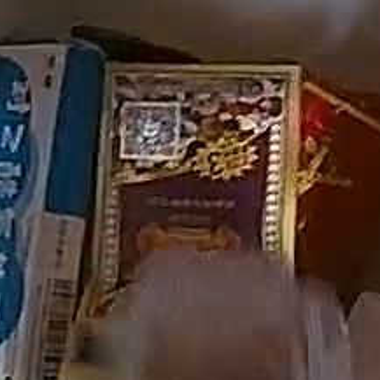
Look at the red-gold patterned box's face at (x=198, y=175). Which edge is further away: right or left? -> Left
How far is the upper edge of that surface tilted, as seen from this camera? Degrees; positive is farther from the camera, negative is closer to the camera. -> 5
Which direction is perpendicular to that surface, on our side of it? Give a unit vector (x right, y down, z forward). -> [-0.18, -0.08, -0.98]
